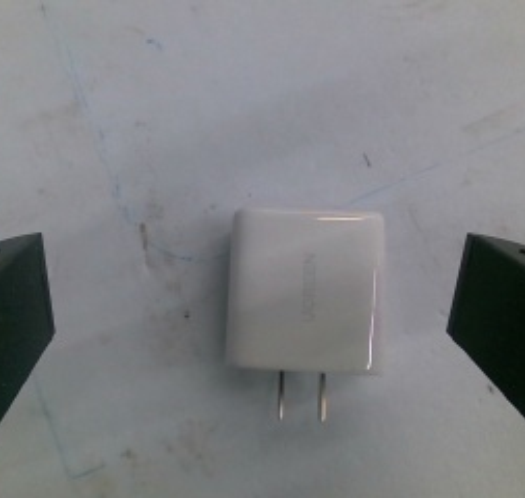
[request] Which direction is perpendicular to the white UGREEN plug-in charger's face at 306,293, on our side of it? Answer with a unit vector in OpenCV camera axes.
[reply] x=0.03, y=-0.13, z=-0.99
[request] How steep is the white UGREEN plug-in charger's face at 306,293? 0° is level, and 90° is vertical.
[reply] 2 degrees
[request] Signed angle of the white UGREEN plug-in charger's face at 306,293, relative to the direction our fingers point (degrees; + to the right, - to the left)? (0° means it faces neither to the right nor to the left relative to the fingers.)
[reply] -5
